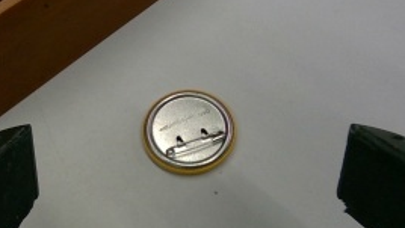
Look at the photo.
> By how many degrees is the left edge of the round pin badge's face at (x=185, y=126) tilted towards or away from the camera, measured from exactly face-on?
towards by 1°
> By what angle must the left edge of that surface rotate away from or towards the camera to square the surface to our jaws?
turn it towards the camera by 4°
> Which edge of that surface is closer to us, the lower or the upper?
lower
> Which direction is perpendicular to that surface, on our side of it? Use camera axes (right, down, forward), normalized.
x=0.05, y=-0.53, z=-0.84
